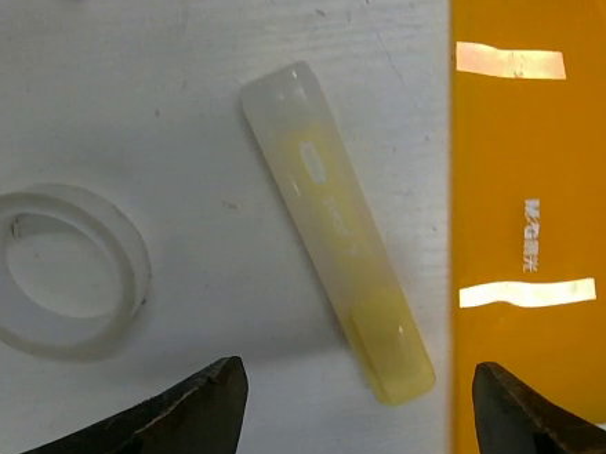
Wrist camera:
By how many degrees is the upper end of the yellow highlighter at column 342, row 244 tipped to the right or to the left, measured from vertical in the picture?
23° left
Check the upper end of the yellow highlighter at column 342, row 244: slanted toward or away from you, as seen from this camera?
toward
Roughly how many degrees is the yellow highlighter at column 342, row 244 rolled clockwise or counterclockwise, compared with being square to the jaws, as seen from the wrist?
26° CCW
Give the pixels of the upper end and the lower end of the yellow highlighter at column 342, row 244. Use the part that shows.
column 269, row 75 and column 410, row 400
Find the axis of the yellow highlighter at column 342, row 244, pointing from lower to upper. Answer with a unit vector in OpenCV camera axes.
(-0.40, -0.91, -0.09)
